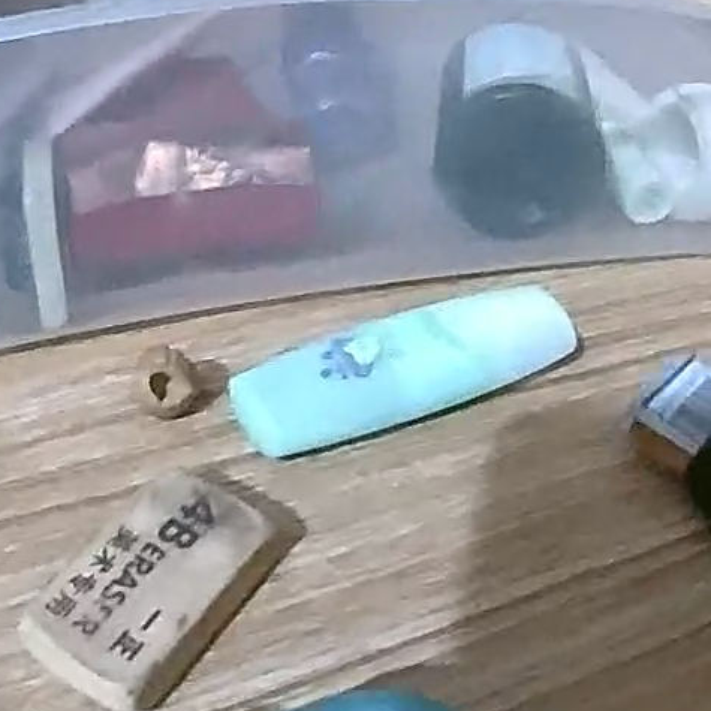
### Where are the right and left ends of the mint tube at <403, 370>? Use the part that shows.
<571, 314> and <235, 429>

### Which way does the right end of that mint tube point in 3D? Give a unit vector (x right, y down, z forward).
[0.88, -0.29, 0.38]

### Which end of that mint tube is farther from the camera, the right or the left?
right

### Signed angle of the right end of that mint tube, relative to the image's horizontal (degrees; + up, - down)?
19

